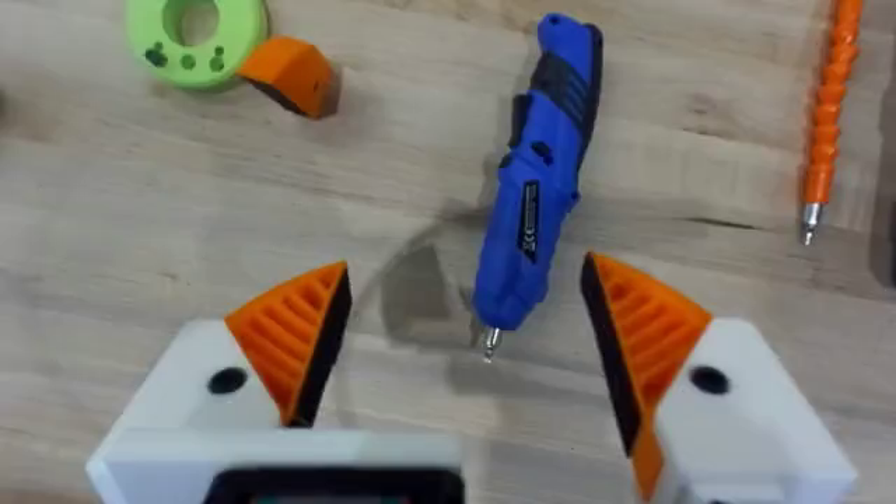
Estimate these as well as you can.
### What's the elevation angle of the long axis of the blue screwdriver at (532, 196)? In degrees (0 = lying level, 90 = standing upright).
3 deg

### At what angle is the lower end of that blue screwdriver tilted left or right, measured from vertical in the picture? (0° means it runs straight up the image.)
15 deg left

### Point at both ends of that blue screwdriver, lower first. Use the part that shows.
(488, 360) and (580, 18)

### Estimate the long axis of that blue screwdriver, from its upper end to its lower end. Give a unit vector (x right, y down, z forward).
x=-0.26, y=0.96, z=0.00

